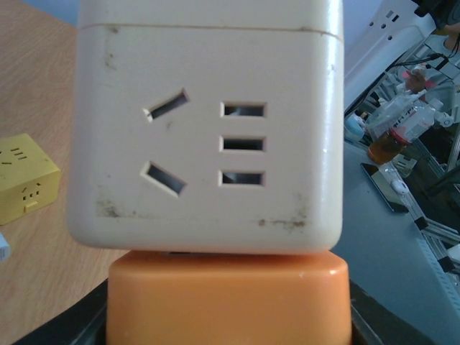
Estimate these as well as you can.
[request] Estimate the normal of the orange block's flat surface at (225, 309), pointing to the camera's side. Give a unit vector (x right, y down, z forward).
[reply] x=0.03, y=-0.05, z=-1.00
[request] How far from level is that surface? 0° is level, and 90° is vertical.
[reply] 48°
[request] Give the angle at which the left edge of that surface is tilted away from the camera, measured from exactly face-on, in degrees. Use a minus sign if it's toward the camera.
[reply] -1
